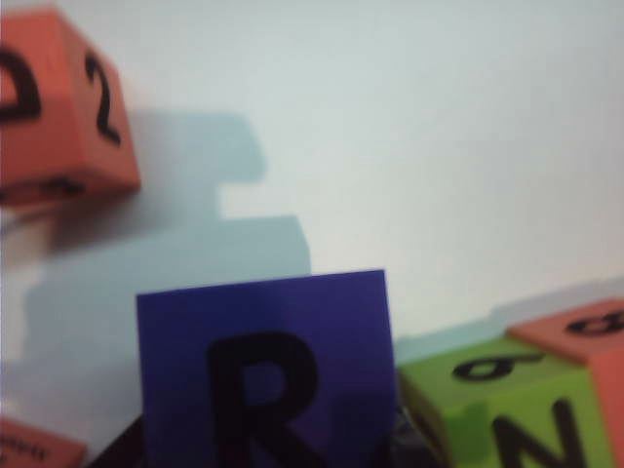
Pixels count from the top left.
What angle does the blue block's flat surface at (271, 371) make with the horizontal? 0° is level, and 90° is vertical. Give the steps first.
Normal (right, down, forward): (0.15, -0.09, -0.98)
Up: (0.06, -0.06, -1.00)
Result: 5 deg
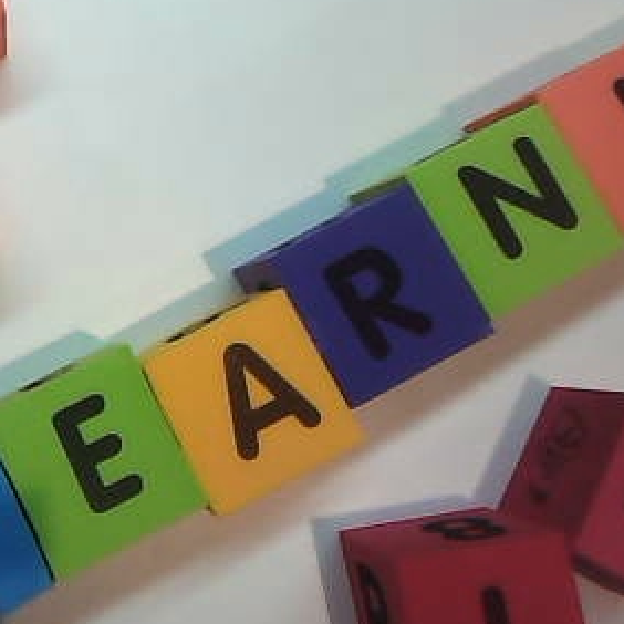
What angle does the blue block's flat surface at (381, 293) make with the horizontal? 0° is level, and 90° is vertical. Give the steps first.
Normal (right, down, forward): (0.26, -0.04, -0.96)
Up: (0.28, -0.03, -0.96)
Result: 1 deg
